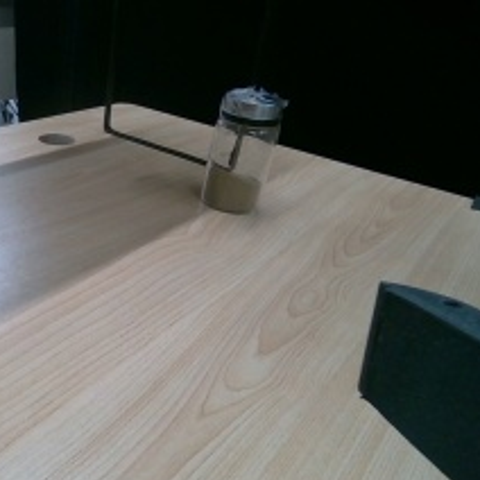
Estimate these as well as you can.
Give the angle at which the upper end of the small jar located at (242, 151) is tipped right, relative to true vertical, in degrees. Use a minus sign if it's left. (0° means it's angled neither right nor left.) 0
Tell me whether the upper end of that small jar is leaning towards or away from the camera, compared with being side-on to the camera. towards the camera
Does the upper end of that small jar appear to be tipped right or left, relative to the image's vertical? right
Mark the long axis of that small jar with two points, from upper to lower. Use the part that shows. (258, 88) and (226, 211)
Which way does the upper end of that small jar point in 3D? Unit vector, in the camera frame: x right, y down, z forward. [0.23, -0.88, -0.41]
